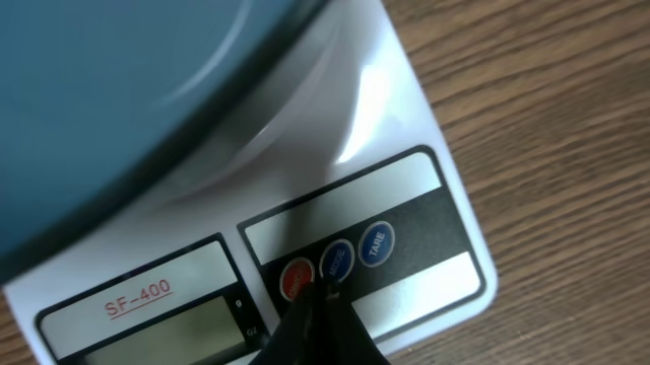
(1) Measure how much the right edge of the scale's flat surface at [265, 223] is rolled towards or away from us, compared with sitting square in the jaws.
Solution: 1 degree away
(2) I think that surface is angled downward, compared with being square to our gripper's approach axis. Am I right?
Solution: nope
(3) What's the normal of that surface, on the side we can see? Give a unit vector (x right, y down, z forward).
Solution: [0.02, 0.04, -1.00]
